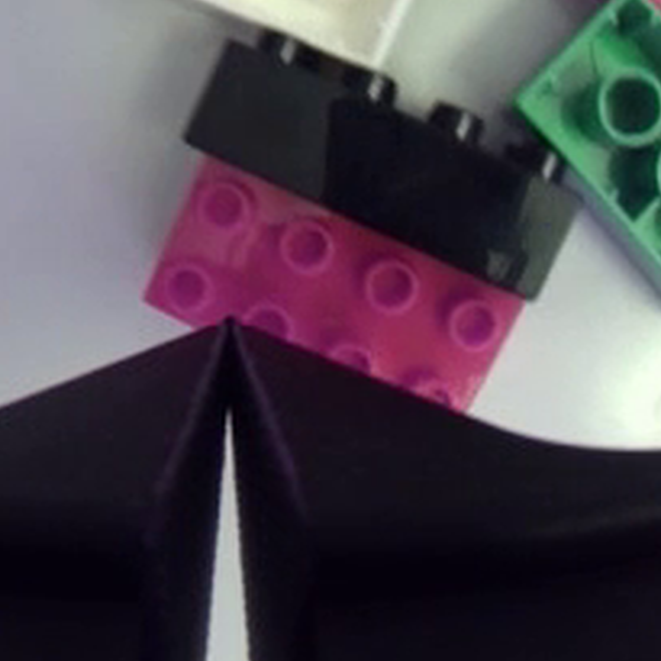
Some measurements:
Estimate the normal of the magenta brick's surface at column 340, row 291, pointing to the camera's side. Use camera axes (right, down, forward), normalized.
x=-0.11, y=0.22, z=-0.97
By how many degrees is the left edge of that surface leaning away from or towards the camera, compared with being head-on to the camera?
away from the camera by 5 deg
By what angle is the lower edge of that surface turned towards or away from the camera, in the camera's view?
away from the camera by 10 deg
